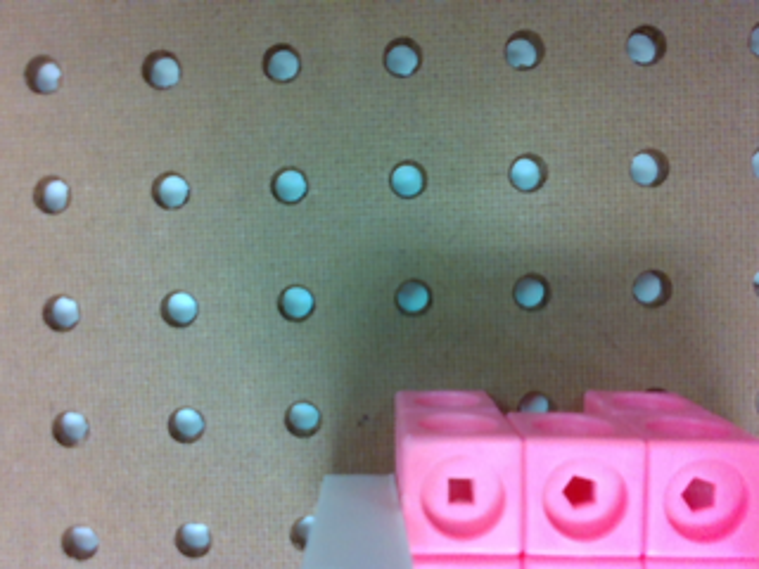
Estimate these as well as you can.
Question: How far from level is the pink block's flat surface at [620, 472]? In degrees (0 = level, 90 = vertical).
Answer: 4°

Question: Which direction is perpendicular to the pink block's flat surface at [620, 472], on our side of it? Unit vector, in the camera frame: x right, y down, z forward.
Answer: (0.05, 0.04, -1.00)

